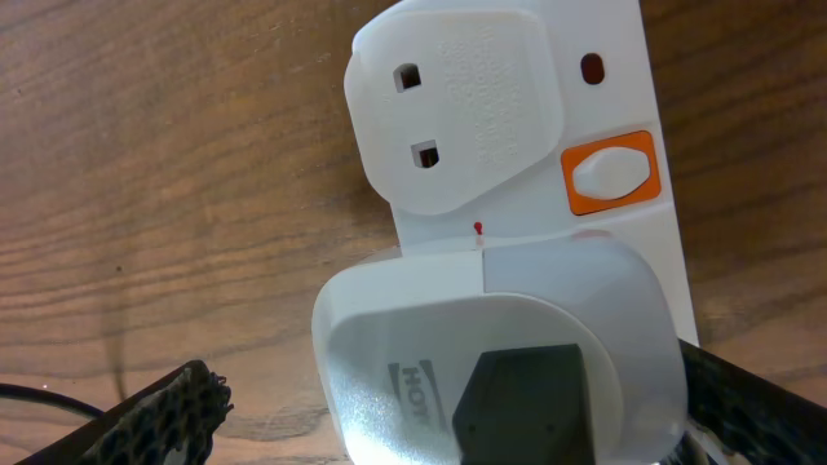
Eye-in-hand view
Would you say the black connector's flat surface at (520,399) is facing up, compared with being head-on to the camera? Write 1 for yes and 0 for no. 1
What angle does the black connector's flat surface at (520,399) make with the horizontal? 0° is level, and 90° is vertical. 88°.
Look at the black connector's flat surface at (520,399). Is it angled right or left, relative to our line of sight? Left.
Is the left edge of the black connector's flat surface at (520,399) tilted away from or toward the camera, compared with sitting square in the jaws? Away.
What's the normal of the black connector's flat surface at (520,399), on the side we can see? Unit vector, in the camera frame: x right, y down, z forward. x=-0.21, y=-0.97, z=-0.08
